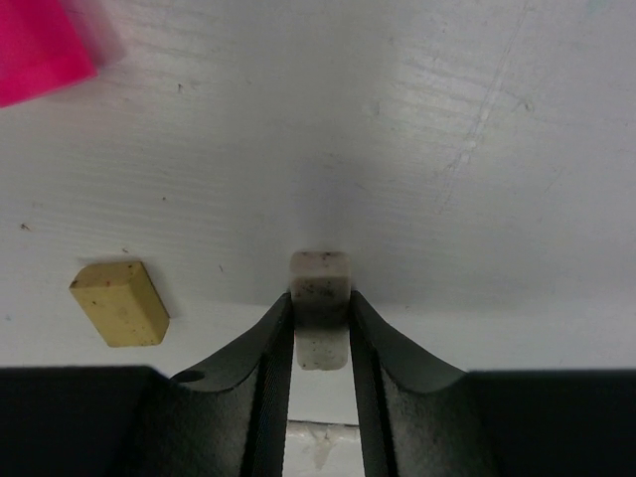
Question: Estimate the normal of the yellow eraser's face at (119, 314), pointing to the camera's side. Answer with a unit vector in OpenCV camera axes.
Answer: [0.04, 0.58, -0.81]

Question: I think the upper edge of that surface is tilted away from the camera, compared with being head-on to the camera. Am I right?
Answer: no

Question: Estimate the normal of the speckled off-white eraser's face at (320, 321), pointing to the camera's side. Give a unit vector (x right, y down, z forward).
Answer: [0.01, 0.56, -0.83]

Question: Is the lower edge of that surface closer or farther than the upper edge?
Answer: farther

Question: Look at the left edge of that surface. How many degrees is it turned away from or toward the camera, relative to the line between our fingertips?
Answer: 2° toward the camera

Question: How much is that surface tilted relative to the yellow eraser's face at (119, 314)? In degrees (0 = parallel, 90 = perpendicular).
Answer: 2°

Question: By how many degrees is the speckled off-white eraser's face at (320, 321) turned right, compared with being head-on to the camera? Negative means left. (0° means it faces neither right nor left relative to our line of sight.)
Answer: 2

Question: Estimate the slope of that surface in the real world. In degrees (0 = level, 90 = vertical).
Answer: 4°

